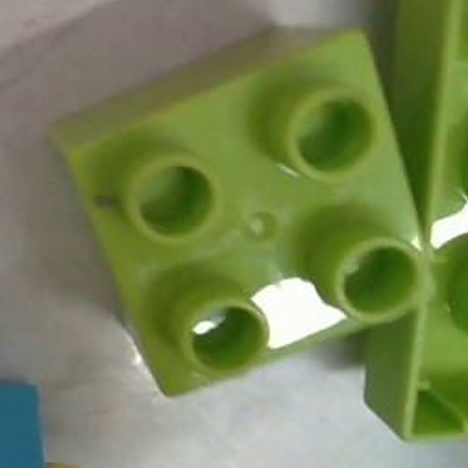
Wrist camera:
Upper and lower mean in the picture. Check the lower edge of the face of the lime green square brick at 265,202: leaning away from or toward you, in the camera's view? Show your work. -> Normal (right, down, forward): (0.35, 0.27, -0.90)
Result: away
